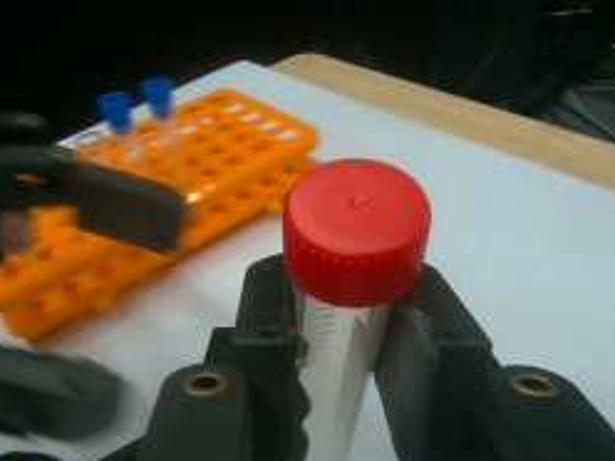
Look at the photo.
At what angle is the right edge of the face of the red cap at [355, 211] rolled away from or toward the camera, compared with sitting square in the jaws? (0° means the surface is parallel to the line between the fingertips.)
0 deg
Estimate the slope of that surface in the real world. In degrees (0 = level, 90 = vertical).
13 deg
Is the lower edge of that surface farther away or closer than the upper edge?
closer
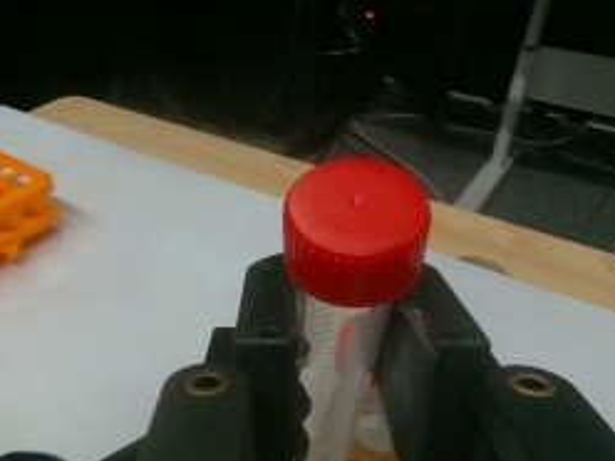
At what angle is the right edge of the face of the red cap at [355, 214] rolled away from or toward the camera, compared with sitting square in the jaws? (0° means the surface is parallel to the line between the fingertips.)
toward the camera by 1 deg
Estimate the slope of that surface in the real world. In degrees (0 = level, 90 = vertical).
19 deg
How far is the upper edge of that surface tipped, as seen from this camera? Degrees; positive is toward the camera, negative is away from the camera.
-37
